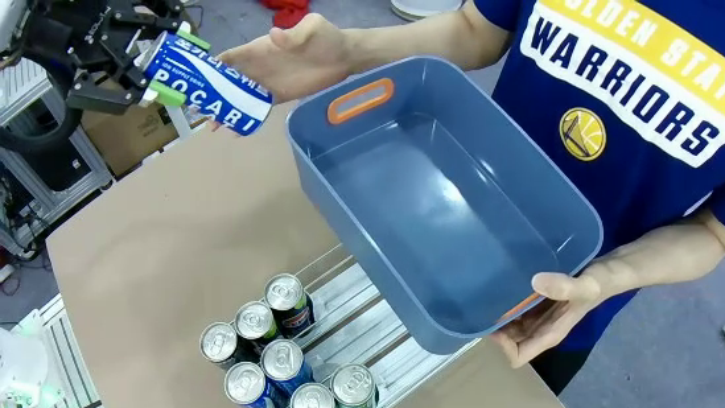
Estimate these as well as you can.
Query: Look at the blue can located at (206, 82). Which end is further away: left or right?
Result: the right end
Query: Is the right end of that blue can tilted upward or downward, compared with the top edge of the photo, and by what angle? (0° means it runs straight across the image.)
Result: 33° downward
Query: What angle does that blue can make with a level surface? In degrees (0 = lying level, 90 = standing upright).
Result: 53°
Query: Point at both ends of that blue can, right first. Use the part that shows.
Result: (263, 120) and (149, 45)
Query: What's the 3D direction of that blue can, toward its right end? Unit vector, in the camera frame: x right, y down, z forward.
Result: (0.62, 0.44, 0.64)
